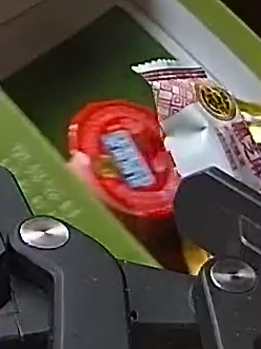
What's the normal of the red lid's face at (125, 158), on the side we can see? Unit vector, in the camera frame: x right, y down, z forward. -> [0.52, -0.49, -0.70]
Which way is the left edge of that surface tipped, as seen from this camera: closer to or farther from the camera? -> Closer
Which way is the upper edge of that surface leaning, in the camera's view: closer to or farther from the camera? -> Farther
